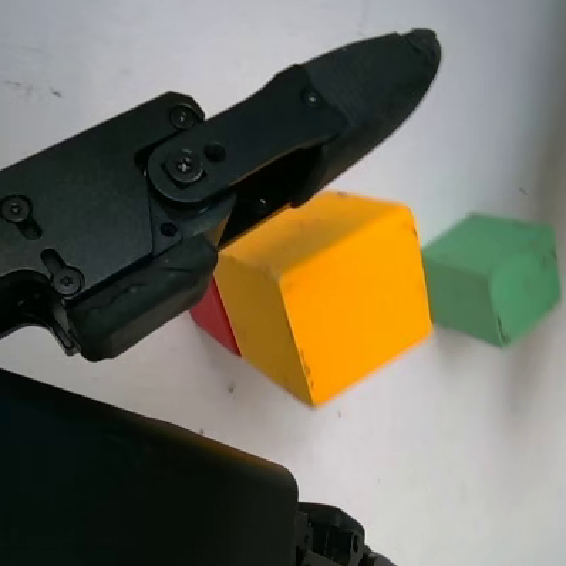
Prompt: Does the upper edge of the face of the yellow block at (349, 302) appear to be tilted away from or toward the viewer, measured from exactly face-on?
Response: Toward.

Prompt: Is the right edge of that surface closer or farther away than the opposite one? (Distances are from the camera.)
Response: Farther away.

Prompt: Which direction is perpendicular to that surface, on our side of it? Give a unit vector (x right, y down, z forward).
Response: x=0.52, y=0.22, z=-0.82

